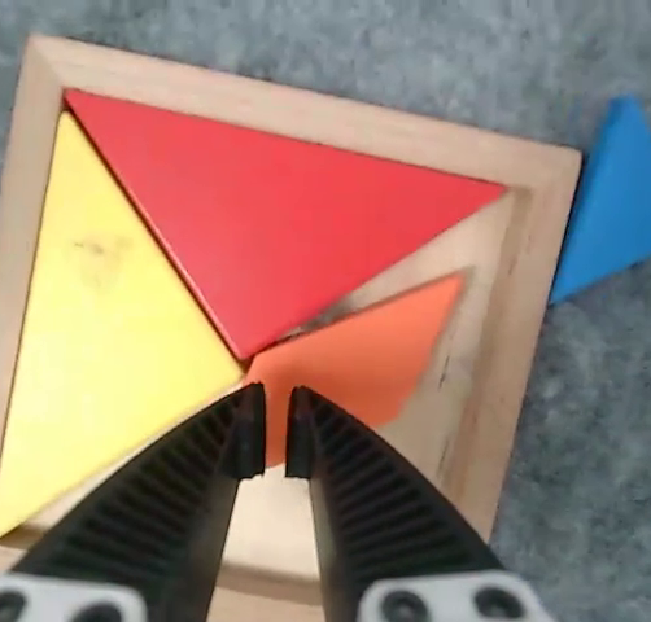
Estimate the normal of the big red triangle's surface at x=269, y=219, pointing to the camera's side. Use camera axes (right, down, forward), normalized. x=0.04, y=0.06, z=-1.00
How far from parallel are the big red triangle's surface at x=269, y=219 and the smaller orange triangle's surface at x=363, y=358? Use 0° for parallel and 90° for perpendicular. 4 deg
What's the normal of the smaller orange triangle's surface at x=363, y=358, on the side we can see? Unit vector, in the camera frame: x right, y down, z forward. x=0.08, y=0.13, z=-0.99
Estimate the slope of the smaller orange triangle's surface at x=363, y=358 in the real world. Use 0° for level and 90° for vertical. 3 deg
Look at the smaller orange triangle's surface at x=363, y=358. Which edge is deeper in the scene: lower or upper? lower
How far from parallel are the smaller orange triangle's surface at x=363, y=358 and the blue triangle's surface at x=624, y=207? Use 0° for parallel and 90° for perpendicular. 4 deg
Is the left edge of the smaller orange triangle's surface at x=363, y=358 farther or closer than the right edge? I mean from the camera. closer
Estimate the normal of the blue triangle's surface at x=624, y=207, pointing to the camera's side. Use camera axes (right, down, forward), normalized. x=0.02, y=0.09, z=-1.00
